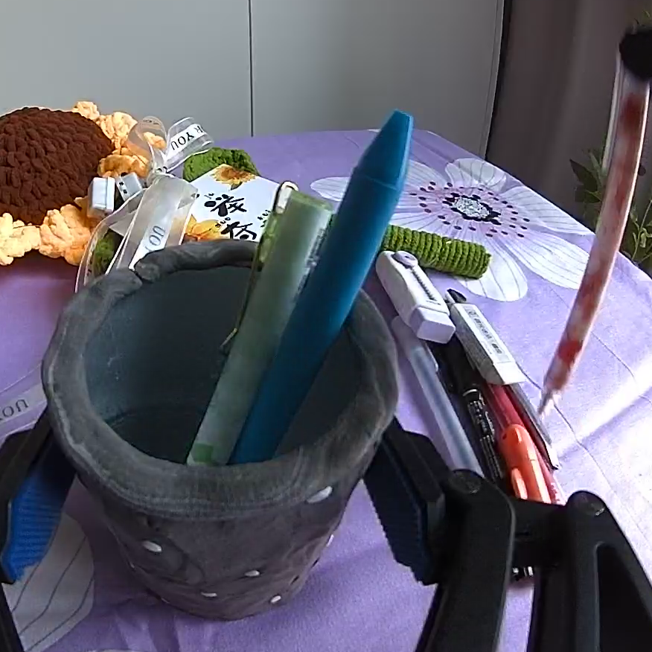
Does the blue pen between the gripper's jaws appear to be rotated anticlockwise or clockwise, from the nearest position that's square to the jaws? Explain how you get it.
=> Ends: lower (242, 469); upper (403, 113)
Axis, upper to lower (right, down, forward): x=-0.39, y=0.81, z=0.44
Fingers: x=-0.22, y=-0.37, z=0.90
Result: clockwise
